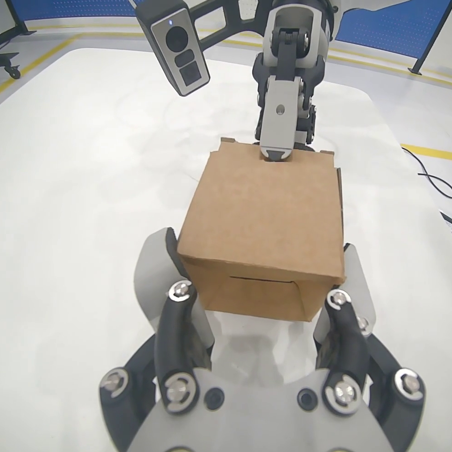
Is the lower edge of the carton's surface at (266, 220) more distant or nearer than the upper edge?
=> nearer
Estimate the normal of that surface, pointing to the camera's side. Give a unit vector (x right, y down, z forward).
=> x=-0.09, y=-0.63, z=-0.77
